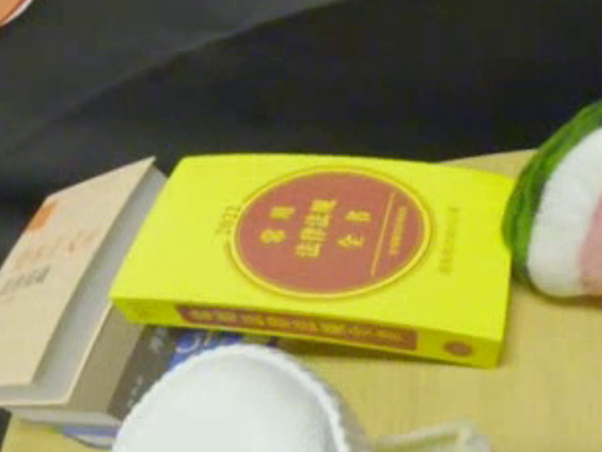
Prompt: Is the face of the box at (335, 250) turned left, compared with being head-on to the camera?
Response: yes

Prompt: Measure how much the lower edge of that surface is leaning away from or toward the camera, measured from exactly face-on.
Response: toward by 42°

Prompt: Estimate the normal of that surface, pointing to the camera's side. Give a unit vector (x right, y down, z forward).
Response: (-0.17, -0.69, -0.70)

